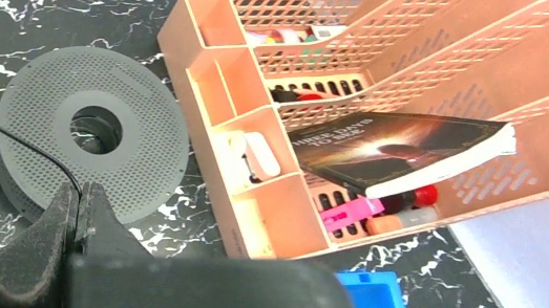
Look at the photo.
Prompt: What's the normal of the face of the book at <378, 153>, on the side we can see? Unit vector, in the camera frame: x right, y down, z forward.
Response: (-0.21, -0.92, -0.32)

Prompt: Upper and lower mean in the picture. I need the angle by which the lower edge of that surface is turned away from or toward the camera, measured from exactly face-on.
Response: Toward by 69°

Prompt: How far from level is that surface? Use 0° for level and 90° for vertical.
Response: 62°

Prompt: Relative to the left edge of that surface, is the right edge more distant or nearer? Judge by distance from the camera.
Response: Nearer

